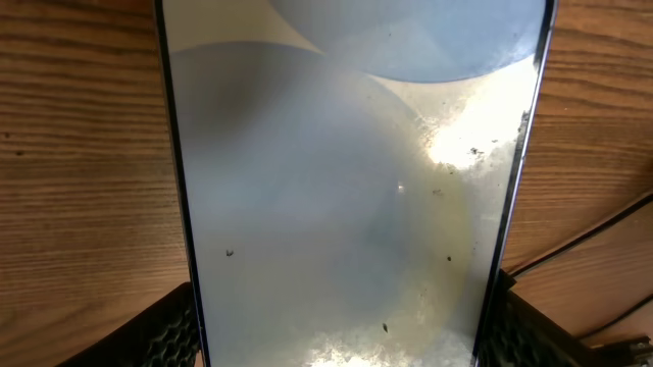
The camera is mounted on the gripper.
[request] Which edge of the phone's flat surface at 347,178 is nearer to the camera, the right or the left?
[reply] Left.
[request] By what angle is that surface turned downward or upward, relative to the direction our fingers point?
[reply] Up by 8°.
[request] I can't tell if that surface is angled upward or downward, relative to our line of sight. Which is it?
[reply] Down.
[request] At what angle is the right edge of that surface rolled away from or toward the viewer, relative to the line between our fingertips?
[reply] Away by 5°.
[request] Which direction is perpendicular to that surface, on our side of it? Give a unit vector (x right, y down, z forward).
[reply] x=0.08, y=0.31, z=-0.95
